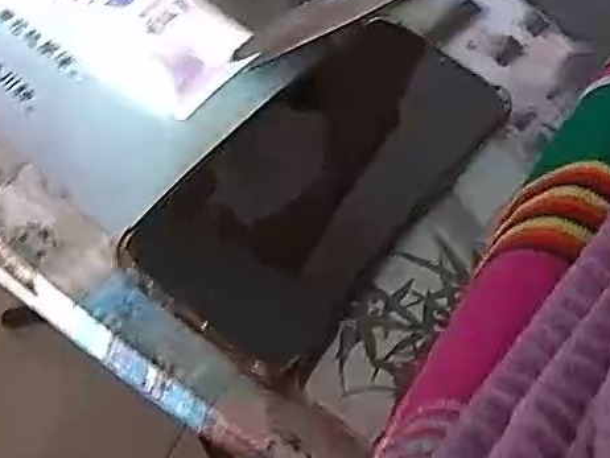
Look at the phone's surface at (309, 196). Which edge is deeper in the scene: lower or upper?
The upper edge.
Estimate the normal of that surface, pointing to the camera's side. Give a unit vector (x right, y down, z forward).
[0.15, -0.53, -0.84]
